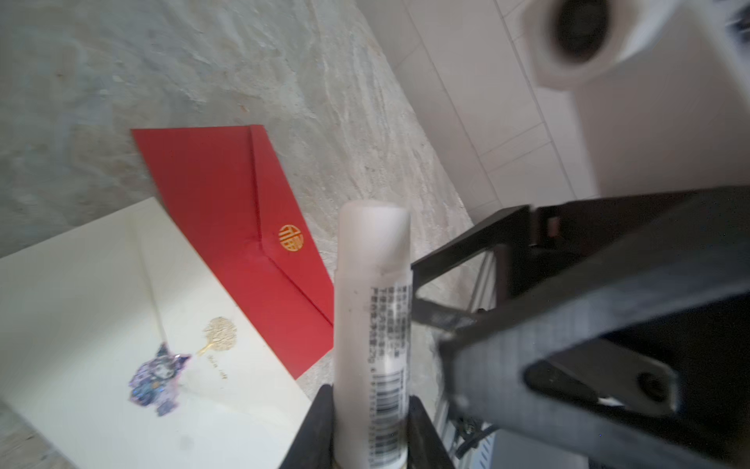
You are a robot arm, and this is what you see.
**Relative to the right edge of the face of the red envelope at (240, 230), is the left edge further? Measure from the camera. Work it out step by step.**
Normal (right, down, forward): [0.68, -0.30, -0.67]
Result: no

